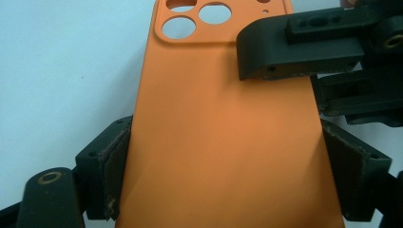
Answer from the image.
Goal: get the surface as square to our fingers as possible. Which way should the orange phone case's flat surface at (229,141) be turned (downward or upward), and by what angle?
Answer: Turn it 36° down
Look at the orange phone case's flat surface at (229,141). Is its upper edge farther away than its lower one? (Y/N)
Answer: Y
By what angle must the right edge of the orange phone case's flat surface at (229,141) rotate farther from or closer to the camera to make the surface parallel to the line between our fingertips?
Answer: Turn it 3° farther from the camera
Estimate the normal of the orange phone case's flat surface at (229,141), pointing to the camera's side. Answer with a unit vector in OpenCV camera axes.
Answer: (-0.06, -0.32, -0.94)
